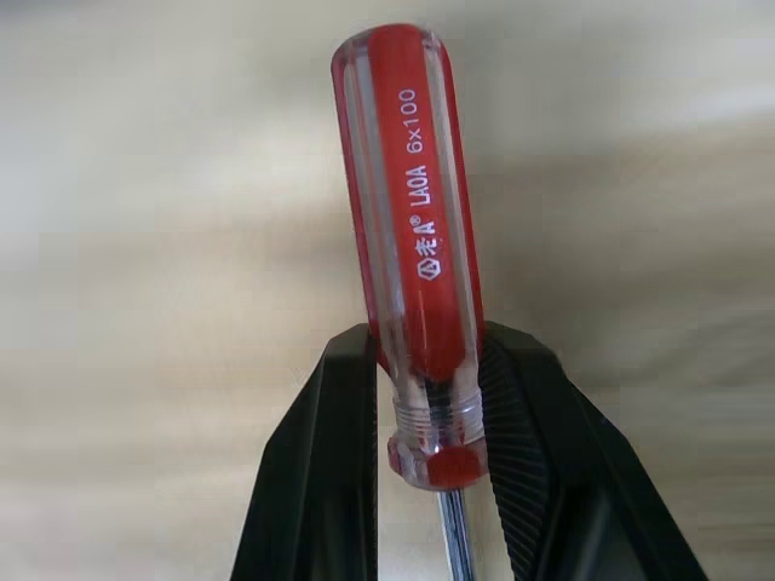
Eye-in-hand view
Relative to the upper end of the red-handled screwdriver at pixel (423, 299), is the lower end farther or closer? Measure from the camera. Farther
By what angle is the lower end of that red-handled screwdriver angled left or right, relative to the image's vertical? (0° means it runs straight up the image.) 7 degrees right
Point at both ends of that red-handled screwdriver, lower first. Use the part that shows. (456, 579) and (389, 25)
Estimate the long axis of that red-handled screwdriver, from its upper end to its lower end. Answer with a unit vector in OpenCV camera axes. [0.13, 0.98, 0.17]
